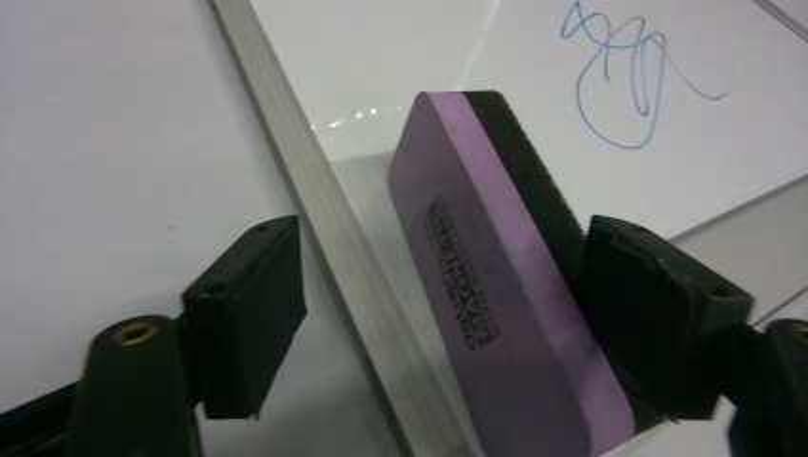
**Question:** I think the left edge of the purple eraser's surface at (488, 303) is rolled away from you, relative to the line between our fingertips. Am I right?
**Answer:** Yes.

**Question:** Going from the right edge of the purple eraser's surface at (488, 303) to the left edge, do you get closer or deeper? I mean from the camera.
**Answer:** Deeper.

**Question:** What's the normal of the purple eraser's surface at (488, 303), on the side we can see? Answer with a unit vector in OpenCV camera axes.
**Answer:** [-0.89, 0.11, -0.44]

